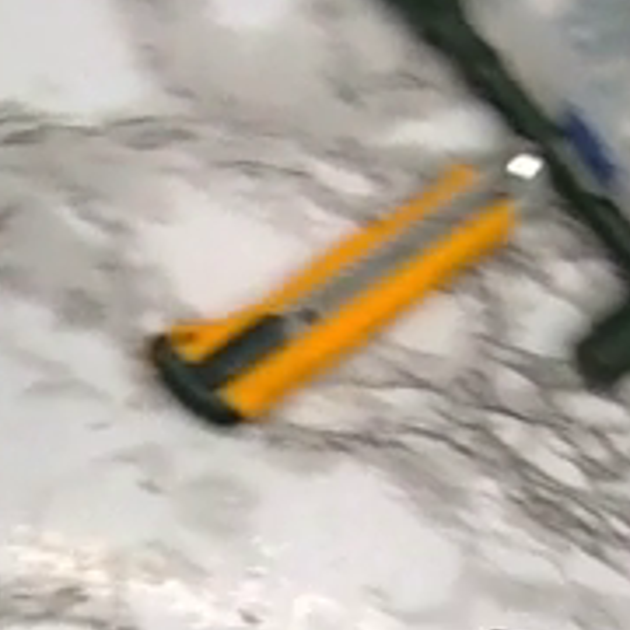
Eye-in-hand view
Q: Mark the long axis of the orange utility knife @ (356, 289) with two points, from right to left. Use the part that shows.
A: (542, 163) and (180, 409)
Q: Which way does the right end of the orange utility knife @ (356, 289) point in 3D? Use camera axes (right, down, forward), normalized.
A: (0.82, -0.53, 0.22)
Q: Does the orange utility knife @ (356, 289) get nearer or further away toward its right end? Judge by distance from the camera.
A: Further away
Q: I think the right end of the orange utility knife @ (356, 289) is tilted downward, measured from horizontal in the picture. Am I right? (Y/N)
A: N
